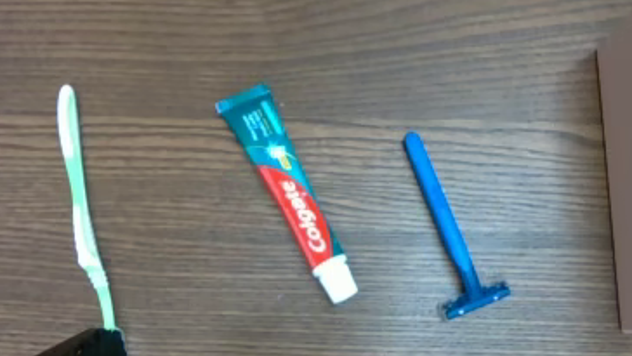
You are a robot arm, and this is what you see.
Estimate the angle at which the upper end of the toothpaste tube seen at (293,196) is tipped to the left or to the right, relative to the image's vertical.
28° left
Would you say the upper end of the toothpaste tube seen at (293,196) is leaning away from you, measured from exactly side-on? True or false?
true
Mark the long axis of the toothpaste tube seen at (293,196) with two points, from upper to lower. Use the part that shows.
(237,92) and (348,298)
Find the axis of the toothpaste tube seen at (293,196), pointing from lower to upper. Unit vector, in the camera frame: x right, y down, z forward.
x=-0.46, y=-0.82, z=0.33
